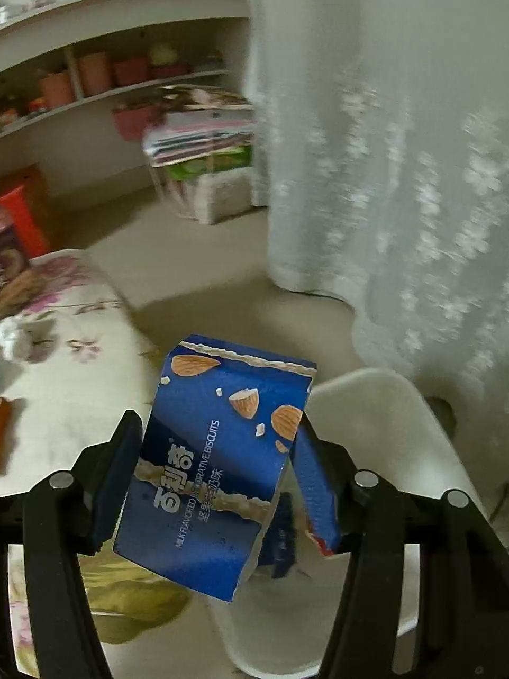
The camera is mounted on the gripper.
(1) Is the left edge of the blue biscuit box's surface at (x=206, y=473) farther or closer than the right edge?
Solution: Farther.
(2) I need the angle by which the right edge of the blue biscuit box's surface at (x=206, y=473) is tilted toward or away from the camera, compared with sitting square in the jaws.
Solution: Toward by 15 degrees.
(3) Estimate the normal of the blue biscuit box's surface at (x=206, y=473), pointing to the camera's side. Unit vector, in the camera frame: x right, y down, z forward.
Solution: (-0.15, -0.25, -0.96)
